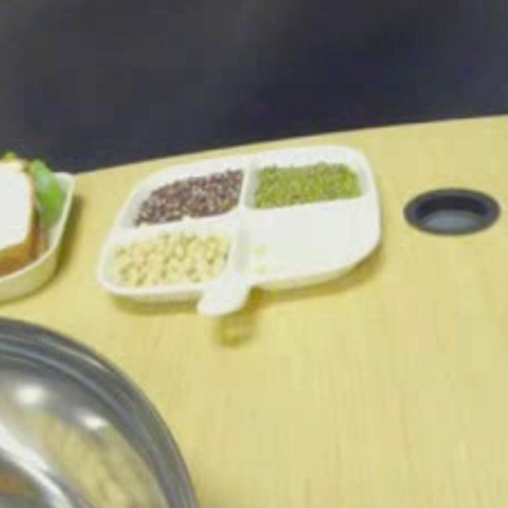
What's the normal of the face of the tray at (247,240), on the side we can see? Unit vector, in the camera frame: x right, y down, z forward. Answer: x=-0.22, y=-0.82, z=-0.52
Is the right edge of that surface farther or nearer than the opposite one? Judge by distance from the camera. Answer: nearer
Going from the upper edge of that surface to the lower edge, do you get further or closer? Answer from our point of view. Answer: closer
